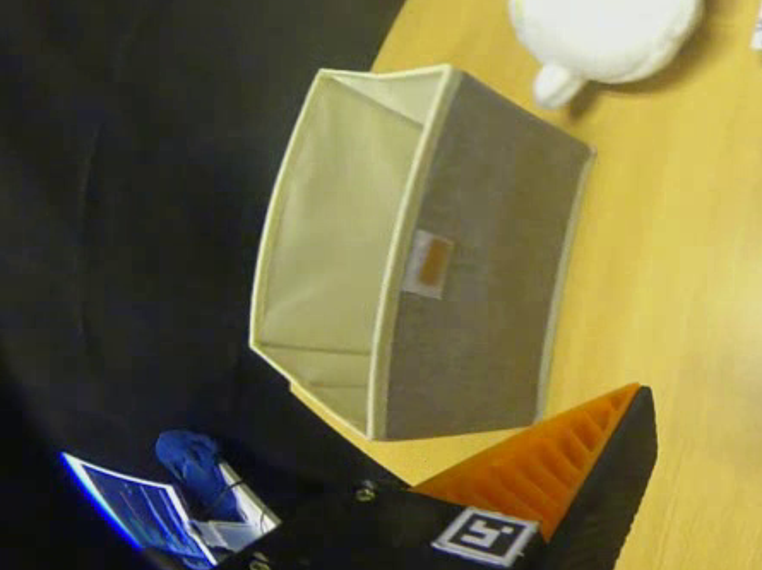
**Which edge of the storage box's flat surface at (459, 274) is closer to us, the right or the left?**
Left.

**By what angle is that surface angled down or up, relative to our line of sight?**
13° down.

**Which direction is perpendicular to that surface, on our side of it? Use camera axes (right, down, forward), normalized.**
[0.59, 0.19, -0.78]

